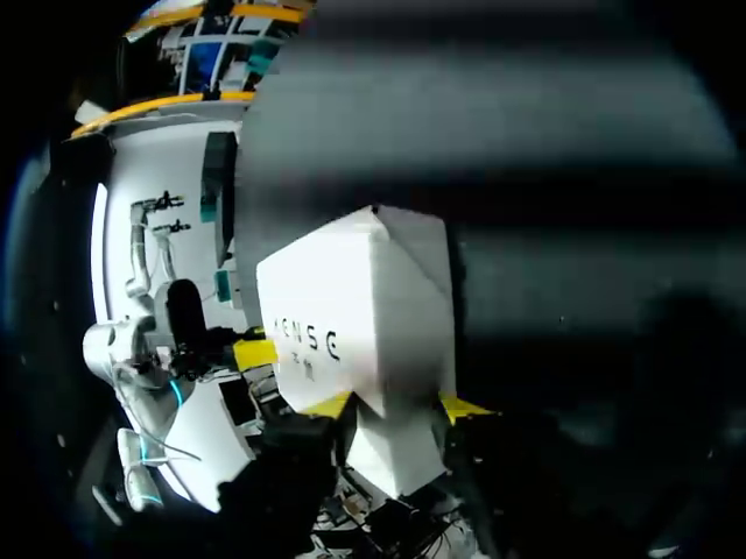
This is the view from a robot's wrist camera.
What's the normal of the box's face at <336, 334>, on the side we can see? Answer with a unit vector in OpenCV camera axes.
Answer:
(-0.77, 0.10, -0.62)
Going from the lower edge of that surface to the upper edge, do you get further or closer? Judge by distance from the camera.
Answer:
Closer
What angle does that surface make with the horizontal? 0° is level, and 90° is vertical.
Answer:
1°
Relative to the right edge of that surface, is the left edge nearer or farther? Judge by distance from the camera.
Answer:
Farther
